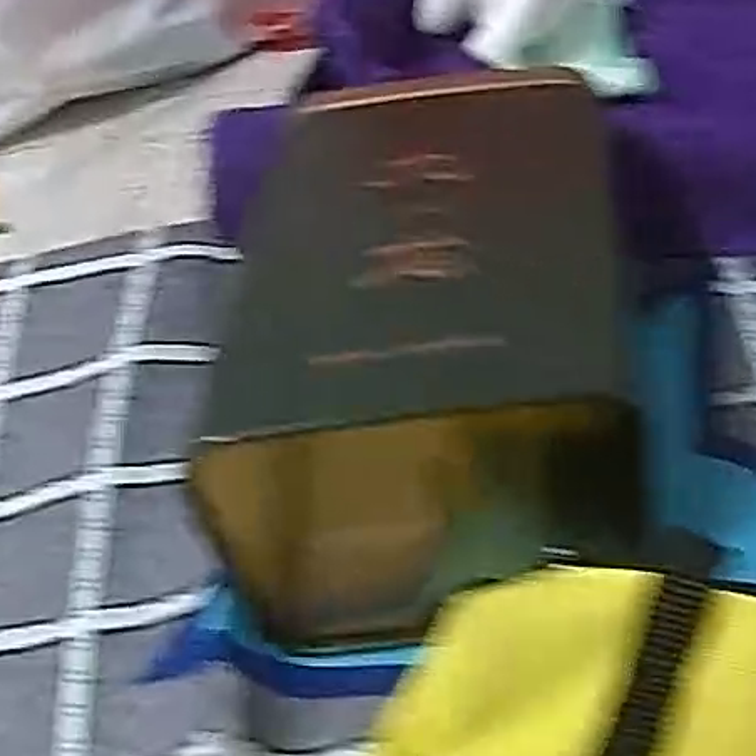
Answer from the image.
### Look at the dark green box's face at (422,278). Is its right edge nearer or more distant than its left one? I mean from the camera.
nearer

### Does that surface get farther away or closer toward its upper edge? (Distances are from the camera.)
farther away

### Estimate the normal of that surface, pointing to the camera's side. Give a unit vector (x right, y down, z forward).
(-0.19, -0.73, -0.66)

